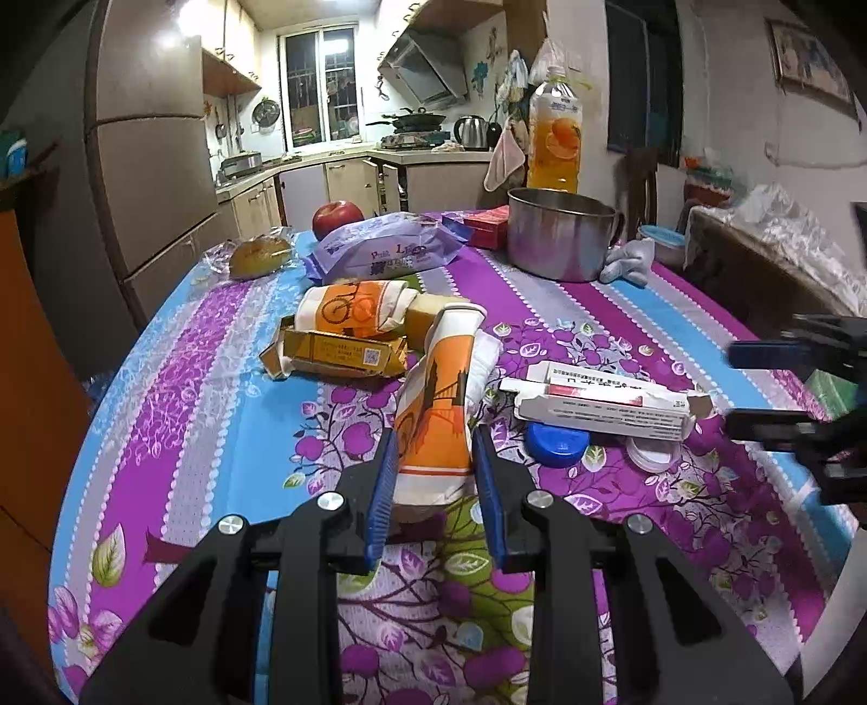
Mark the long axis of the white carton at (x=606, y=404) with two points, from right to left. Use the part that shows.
(x=709, y=422) and (x=500, y=384)

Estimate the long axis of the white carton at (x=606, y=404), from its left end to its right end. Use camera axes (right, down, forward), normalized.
x=0.95, y=0.17, z=-0.28

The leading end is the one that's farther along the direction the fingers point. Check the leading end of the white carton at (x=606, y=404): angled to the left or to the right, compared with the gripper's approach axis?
left

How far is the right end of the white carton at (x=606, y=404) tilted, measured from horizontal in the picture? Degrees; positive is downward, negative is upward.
10

